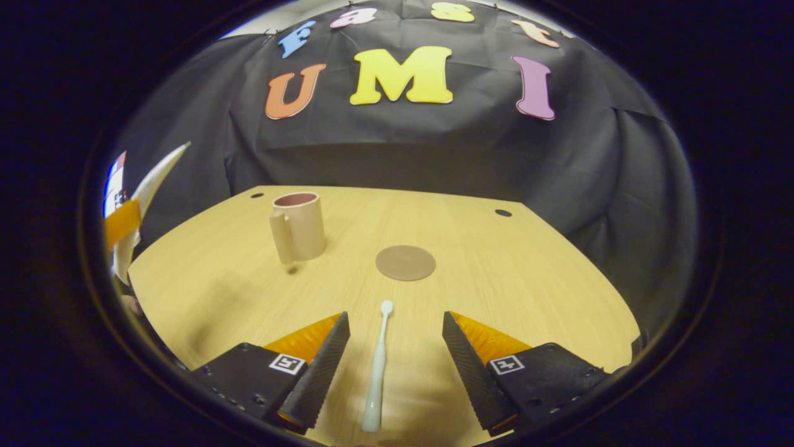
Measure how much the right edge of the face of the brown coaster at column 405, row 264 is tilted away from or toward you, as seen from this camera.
6° away
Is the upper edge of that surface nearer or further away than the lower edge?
further away
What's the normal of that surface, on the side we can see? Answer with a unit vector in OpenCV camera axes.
[0.05, -0.88, -0.48]
